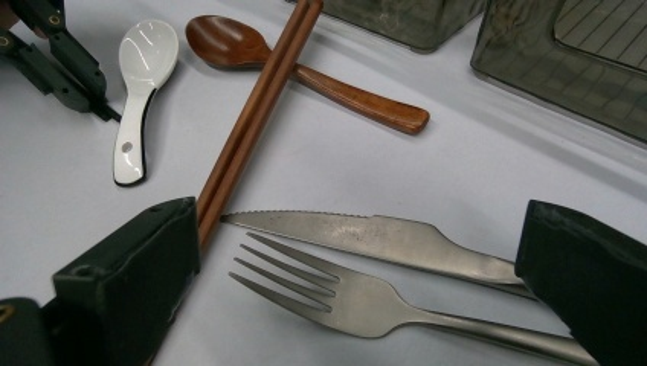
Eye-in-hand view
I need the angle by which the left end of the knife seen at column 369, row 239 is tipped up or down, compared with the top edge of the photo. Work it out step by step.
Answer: Ends: left column 223, row 210; right column 538, row 273
Result: up by 11 deg
